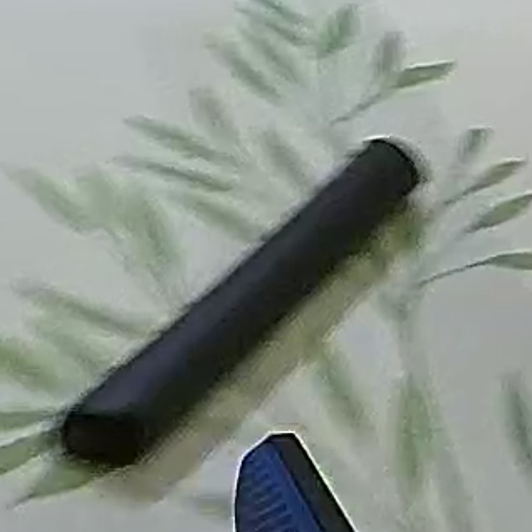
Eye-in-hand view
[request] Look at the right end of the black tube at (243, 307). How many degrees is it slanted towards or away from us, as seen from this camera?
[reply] Away by 40°
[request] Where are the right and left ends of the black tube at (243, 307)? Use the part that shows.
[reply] (406, 147) and (73, 460)
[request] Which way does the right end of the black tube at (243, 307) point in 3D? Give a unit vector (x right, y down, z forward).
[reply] [0.56, -0.51, 0.65]
